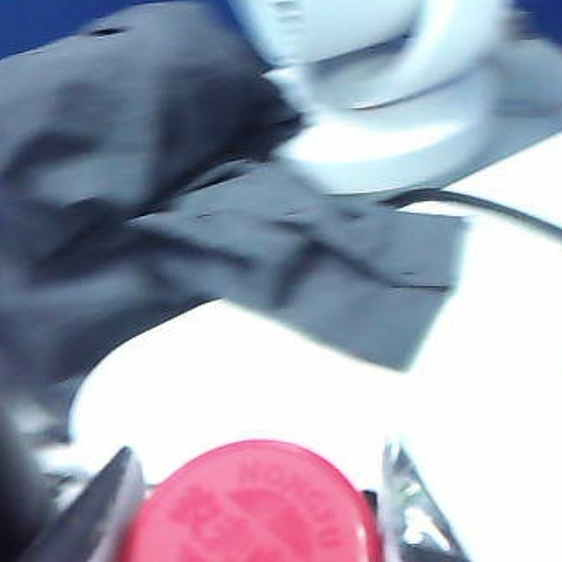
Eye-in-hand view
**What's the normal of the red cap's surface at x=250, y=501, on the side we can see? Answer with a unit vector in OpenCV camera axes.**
x=-0.04, y=-0.67, z=-0.74

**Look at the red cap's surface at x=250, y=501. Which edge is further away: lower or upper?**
Upper

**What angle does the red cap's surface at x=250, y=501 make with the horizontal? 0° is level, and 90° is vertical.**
10°

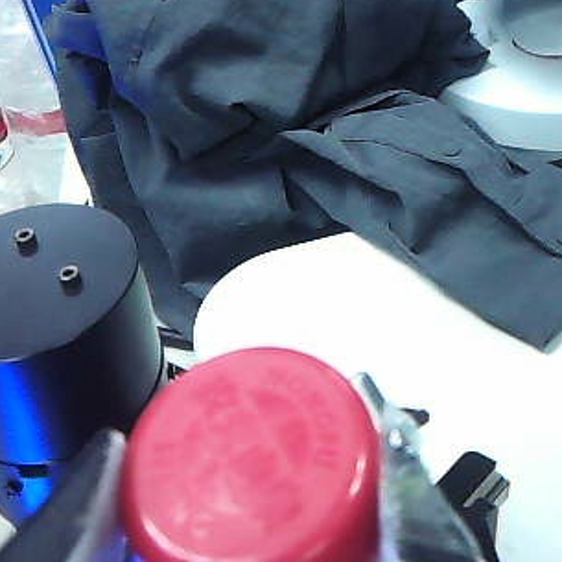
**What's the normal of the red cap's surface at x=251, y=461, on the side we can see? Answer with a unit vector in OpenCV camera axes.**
x=-0.11, y=-0.71, z=-0.70

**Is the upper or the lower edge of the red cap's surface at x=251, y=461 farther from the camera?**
Upper

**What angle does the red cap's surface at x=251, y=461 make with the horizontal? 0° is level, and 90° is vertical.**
4°

